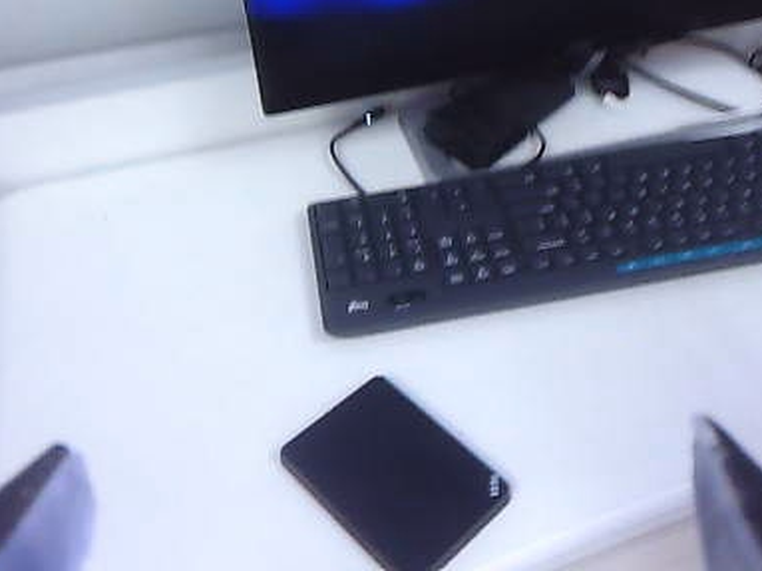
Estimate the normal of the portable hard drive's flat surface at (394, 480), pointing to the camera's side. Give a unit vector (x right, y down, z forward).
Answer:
(-0.07, -0.71, -0.71)
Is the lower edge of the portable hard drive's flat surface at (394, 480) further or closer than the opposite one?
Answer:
Closer.
